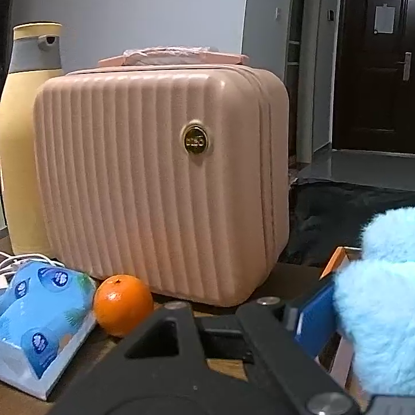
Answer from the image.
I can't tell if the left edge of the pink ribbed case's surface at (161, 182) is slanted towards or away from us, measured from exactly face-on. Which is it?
Away from us
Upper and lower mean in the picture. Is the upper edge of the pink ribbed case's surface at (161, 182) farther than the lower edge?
No
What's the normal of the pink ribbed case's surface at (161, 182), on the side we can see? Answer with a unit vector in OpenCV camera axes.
[-0.46, 0.31, -0.83]
